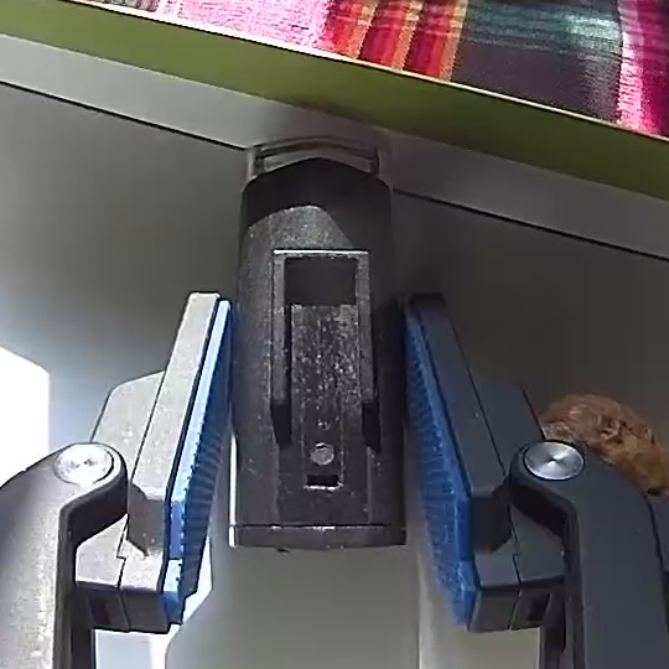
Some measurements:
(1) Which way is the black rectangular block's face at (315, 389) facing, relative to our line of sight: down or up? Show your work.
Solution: Normal (right, down, forward): x=-0.02, y=-0.23, z=-0.97
Result: Up.
